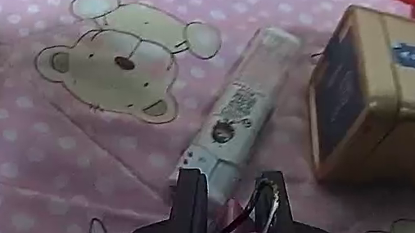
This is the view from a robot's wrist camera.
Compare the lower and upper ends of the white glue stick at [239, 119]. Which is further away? The upper end.
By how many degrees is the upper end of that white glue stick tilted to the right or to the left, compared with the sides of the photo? To the right by 26 degrees.
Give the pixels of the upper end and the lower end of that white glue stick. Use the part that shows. [282, 29] and [195, 208]
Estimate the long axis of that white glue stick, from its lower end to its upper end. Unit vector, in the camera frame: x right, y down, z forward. x=0.37, y=-0.67, z=0.64
